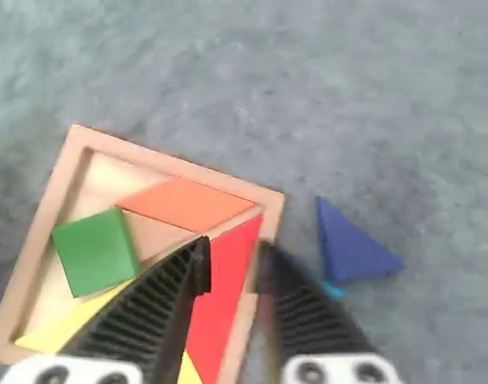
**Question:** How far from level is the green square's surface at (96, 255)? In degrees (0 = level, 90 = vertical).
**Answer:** 4°

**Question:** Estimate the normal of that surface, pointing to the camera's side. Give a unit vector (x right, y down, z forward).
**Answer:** [0.11, -0.14, -0.98]

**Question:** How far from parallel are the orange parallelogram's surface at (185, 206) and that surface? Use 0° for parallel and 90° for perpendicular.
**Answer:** 4°

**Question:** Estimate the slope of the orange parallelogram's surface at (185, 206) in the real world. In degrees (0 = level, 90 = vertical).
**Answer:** 2°

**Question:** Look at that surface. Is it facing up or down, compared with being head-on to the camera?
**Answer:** Up

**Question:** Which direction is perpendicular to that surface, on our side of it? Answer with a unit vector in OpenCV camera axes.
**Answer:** [0.16, -0.19, -0.97]

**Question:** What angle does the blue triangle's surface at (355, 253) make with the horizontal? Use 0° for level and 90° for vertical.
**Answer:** 3°

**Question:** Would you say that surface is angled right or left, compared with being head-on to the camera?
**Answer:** Right

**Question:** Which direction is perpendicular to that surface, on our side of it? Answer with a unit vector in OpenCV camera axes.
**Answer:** [0.17, -0.21, -0.96]

